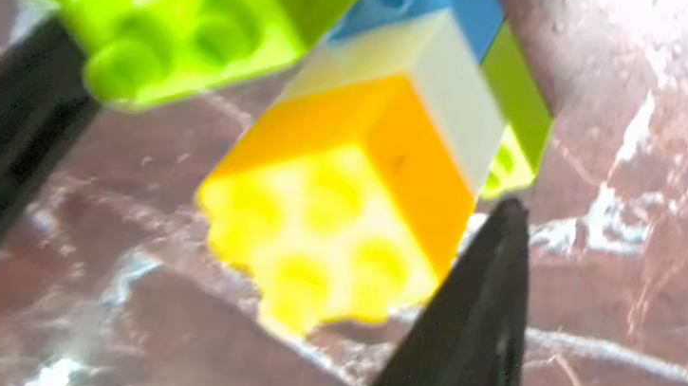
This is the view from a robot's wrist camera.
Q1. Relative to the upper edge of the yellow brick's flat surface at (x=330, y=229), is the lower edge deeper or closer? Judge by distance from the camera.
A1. deeper

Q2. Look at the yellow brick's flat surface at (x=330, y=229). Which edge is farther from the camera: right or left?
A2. left

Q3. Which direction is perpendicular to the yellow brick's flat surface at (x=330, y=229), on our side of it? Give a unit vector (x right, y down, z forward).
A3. [-0.44, 0.64, -0.63]

